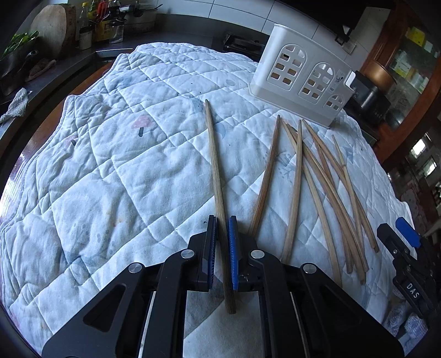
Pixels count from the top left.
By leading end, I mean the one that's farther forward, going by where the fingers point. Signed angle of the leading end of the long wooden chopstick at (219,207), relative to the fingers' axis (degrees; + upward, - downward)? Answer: 41
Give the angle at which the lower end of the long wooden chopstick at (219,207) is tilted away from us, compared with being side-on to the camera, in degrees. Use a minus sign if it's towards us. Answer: -37
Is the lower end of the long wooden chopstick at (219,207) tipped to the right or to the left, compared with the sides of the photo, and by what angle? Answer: right by 7 degrees
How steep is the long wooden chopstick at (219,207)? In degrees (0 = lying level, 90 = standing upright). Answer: 0 degrees
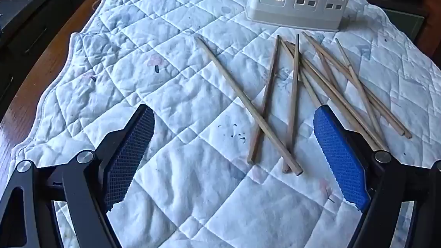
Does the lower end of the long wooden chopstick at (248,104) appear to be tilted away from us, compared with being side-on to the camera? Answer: nope
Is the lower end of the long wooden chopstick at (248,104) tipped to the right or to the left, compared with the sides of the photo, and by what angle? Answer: right by 37 degrees
